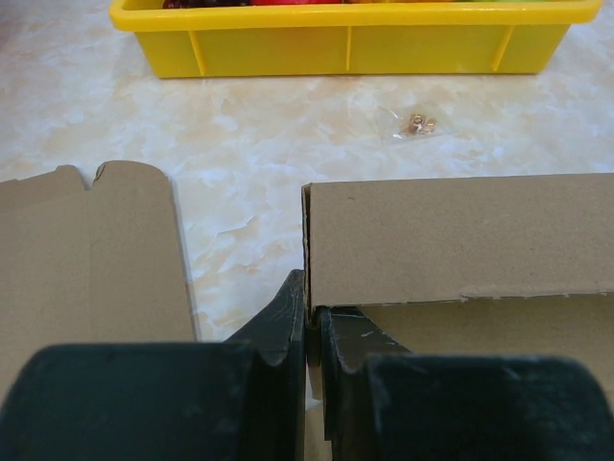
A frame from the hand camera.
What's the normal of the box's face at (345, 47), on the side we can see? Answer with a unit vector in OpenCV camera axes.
[-0.01, 0.92, -0.39]
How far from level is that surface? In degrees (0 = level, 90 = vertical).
77°
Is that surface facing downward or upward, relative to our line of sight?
down
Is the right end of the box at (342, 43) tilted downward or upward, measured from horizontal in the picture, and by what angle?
0°
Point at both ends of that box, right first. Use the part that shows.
(588, 42) and (116, 45)
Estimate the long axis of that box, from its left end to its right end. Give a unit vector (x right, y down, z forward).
[1.00, 0.00, -0.03]
